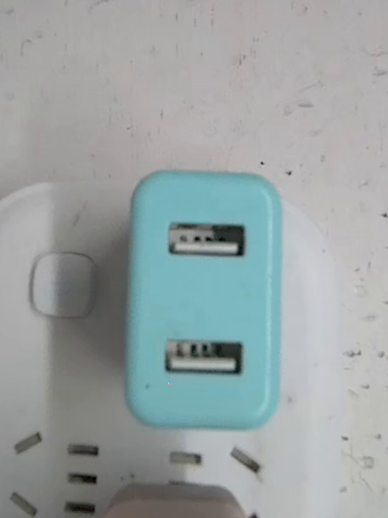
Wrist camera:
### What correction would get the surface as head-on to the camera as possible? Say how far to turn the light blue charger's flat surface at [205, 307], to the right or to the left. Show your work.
Normal (right, down, forward): (0.03, -0.08, -1.00)
Result: Turn it 3 degrees to the left.

